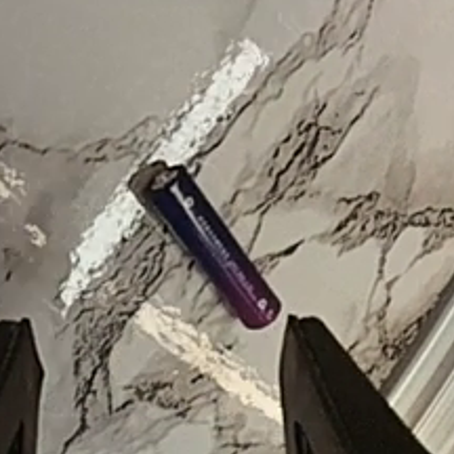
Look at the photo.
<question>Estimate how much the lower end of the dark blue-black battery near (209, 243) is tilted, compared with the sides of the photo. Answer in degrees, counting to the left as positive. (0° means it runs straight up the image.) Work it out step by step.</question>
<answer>Ends: lower (270, 322); upper (149, 162)
Result: -37</answer>
